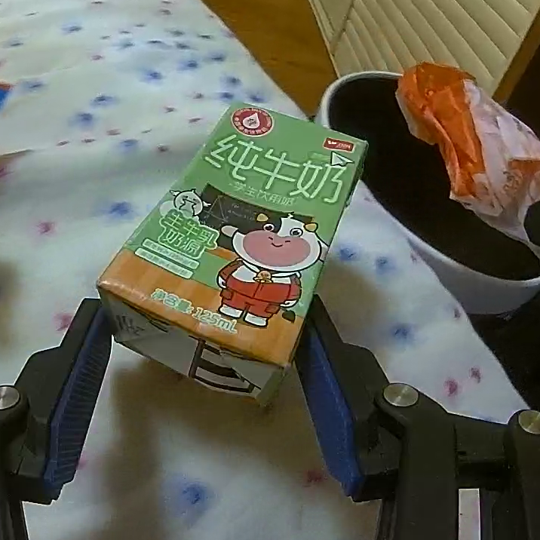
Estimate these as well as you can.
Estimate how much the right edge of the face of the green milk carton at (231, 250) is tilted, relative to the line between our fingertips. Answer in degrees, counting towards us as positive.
1
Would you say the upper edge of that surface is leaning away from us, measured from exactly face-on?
Yes
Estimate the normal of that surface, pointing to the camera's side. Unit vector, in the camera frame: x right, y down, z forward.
x=0.11, y=-0.58, z=-0.81
